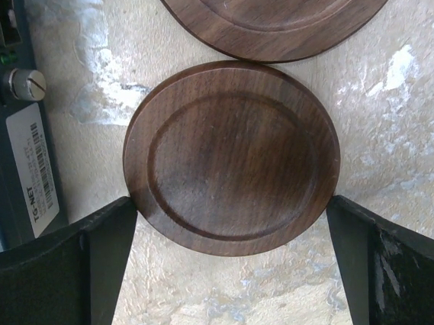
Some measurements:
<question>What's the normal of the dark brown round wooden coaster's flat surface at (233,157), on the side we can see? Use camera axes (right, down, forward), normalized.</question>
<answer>[-0.06, 0.42, -0.91]</answer>
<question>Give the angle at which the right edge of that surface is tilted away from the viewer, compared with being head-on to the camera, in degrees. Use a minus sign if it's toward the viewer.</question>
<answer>-1</answer>
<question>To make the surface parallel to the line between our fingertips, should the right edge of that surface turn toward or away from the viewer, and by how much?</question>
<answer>0°</answer>
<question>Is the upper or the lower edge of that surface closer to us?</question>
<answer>upper</answer>
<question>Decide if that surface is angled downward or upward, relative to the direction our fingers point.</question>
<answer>up</answer>
